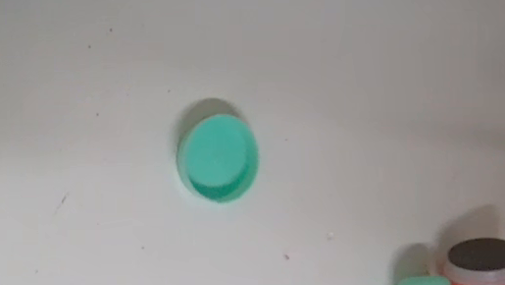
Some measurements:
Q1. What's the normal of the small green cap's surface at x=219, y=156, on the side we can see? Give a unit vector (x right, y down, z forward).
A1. x=0.38, y=0.03, z=-0.92

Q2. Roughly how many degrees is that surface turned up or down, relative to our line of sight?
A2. 3° down

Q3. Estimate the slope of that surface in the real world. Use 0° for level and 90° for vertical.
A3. 4°

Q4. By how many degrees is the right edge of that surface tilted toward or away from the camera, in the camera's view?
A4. 20° away from the camera

